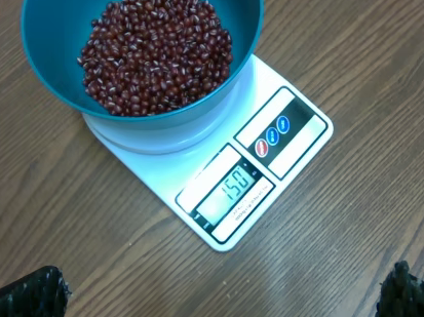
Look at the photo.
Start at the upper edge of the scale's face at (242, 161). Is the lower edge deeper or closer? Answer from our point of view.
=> closer
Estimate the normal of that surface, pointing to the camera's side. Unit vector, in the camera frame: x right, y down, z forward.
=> (0.00, -0.20, -0.98)
